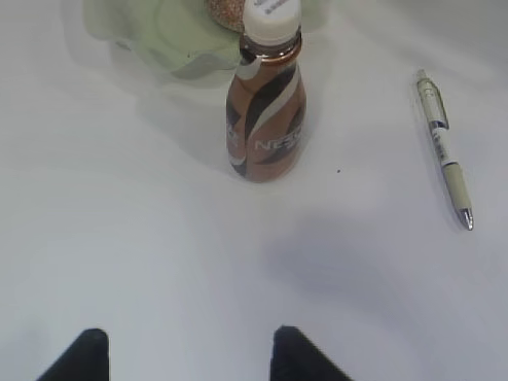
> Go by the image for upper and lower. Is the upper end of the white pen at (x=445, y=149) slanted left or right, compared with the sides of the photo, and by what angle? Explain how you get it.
Ends: upper (x=422, y=69); lower (x=469, y=230)
Result: 16 deg left
